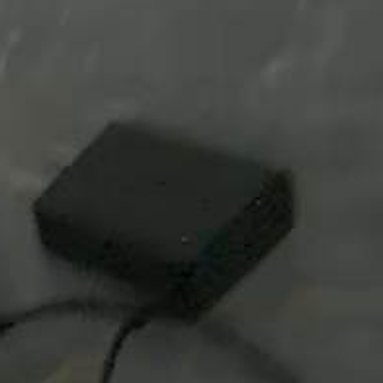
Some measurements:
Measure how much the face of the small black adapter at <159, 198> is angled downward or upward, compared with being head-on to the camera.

40° up

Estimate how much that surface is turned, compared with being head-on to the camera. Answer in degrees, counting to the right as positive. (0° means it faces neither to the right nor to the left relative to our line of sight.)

-12

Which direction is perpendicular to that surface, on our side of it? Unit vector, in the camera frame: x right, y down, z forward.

x=-0.14, y=-0.64, z=-0.76

